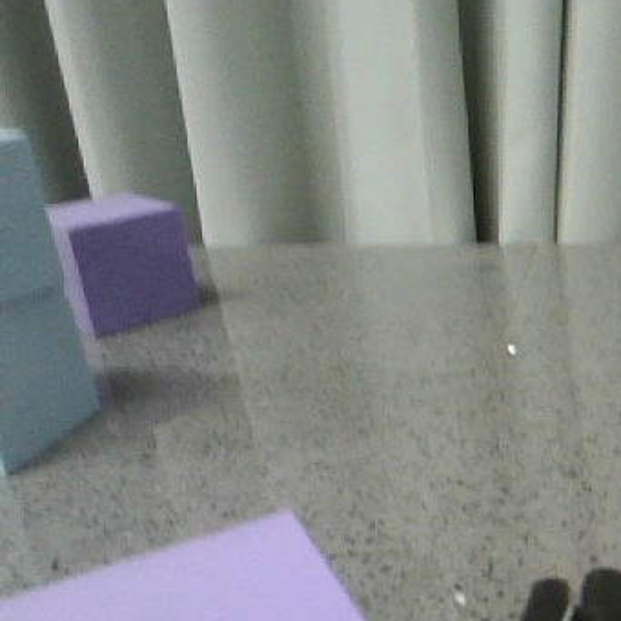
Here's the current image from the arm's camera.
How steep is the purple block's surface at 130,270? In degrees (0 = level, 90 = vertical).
90°
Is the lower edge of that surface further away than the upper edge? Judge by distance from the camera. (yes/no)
yes
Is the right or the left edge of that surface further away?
right
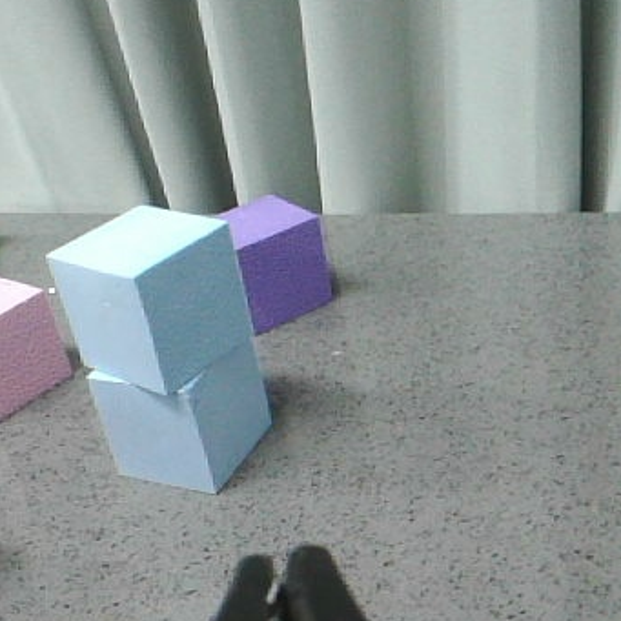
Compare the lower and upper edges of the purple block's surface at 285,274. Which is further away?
lower
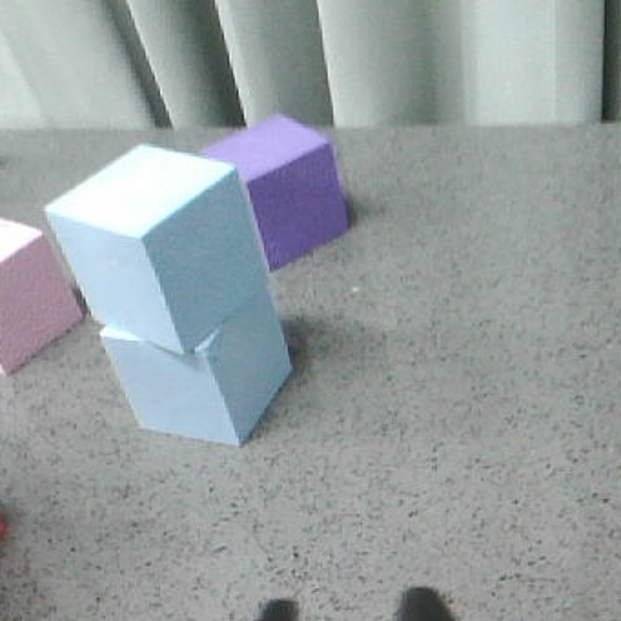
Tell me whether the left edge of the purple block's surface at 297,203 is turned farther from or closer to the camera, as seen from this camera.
closer
